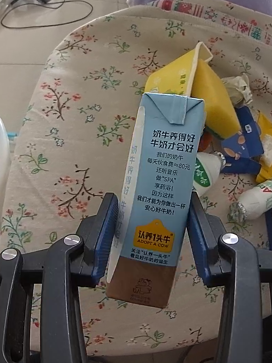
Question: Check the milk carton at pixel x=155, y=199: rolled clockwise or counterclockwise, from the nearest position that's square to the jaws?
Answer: clockwise

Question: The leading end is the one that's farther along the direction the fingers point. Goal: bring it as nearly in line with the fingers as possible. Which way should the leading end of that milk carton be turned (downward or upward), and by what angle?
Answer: turn it downward by 66 degrees

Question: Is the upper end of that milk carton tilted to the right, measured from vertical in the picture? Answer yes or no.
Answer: yes

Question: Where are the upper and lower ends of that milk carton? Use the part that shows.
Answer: x=173, y=93 and x=134, y=304

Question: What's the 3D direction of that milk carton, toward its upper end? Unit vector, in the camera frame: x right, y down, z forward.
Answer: x=0.18, y=-0.98, z=-0.04

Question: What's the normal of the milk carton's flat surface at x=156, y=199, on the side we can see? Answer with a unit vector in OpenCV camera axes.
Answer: x=-0.14, y=0.01, z=-0.99

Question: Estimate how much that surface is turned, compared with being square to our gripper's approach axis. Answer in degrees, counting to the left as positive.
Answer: 5

